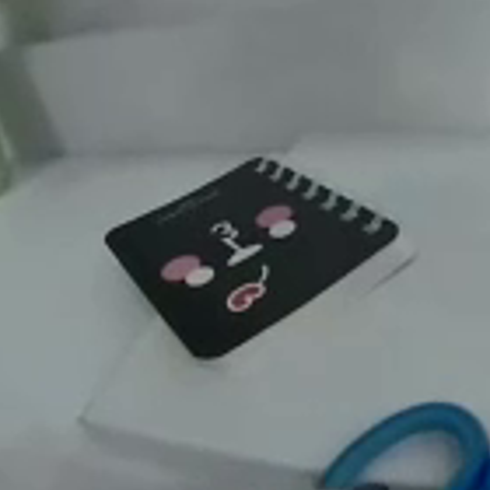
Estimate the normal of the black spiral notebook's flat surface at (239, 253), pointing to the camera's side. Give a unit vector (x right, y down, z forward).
x=-0.29, y=-0.78, z=-0.55
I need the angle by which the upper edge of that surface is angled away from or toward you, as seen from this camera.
54° away.
